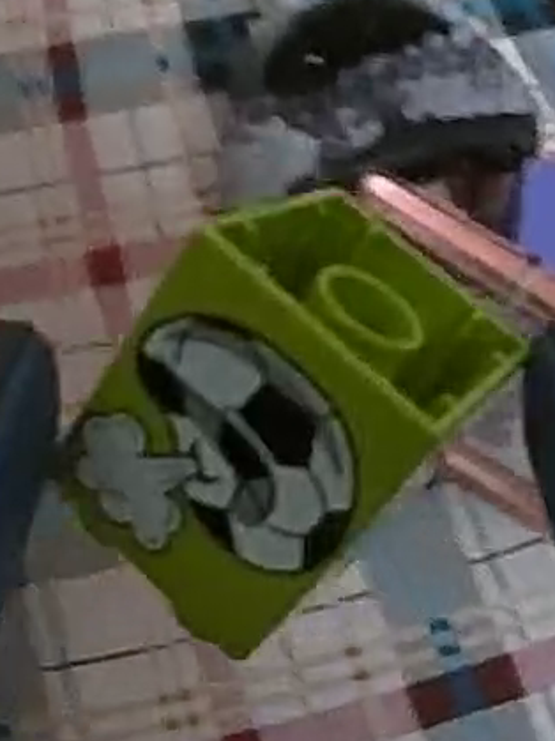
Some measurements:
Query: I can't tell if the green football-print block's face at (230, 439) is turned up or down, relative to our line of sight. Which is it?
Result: down
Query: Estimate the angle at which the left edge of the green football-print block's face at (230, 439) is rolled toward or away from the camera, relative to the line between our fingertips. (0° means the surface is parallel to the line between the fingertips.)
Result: 28 deg away from the camera
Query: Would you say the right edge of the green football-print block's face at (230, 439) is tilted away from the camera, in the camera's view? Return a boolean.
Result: false
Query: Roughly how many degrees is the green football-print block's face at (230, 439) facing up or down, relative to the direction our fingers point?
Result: 16 deg up
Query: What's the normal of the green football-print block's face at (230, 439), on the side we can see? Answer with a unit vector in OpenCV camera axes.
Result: [-0.46, 0.22, -0.86]
